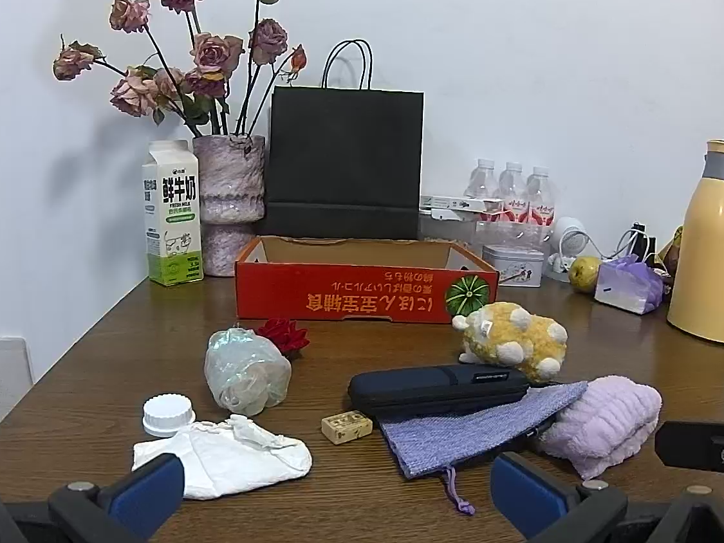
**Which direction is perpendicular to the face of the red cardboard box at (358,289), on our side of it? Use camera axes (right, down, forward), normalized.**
(0.08, 0.26, -0.96)

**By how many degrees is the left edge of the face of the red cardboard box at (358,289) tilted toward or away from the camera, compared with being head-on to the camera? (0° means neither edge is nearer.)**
5 degrees toward

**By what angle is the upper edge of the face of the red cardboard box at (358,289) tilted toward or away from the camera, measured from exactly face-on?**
17 degrees toward

